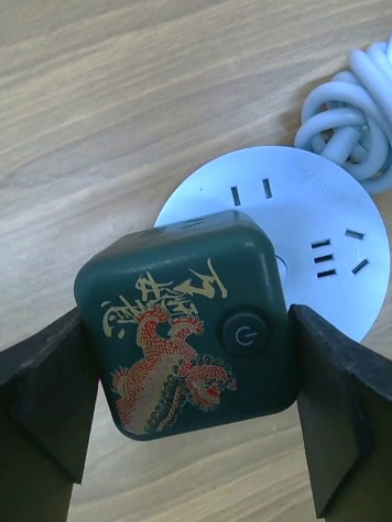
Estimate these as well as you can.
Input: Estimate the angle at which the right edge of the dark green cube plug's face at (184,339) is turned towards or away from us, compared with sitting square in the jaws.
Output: Away from us by 1°.
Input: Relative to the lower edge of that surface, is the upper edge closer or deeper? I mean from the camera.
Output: Closer.
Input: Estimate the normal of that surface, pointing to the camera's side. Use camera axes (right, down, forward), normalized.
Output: (-0.04, 0.16, -0.99)
